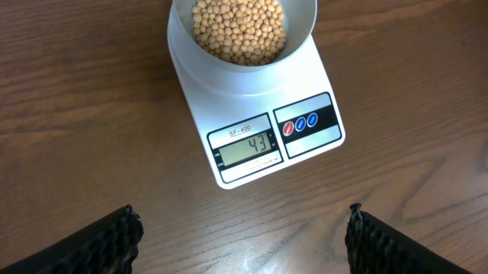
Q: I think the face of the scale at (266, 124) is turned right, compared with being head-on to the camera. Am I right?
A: yes
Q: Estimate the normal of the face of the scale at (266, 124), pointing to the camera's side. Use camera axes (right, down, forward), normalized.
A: [0.19, 0.01, -0.98]
